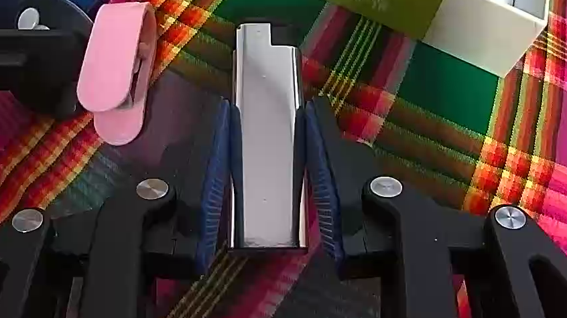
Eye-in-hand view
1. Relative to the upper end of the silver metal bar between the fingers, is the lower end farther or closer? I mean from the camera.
closer
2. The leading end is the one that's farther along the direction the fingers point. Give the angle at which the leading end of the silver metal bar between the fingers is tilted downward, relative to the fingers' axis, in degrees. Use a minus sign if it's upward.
-37
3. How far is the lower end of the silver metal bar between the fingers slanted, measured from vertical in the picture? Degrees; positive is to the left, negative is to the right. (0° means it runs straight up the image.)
-1
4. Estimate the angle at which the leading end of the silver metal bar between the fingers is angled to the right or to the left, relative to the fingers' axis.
left by 1 deg
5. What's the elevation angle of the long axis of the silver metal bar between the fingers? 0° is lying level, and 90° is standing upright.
1 deg
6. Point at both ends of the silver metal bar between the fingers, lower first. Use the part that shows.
[270, 250] and [266, 22]
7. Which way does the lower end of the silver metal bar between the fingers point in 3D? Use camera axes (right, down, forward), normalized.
x=0.03, y=0.96, z=-0.29
